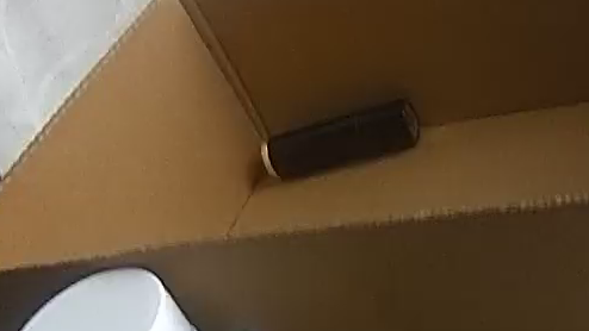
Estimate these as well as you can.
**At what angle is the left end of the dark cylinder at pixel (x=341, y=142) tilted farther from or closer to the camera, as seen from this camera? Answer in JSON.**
{"direction": "farther", "degrees": 23}

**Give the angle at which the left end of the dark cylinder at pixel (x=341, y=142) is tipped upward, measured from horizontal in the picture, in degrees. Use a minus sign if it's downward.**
-16

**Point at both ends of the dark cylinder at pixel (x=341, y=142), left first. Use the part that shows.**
(x=264, y=165) and (x=419, y=121)

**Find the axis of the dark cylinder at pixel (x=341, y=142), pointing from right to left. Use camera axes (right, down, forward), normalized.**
(-0.86, 0.25, 0.44)

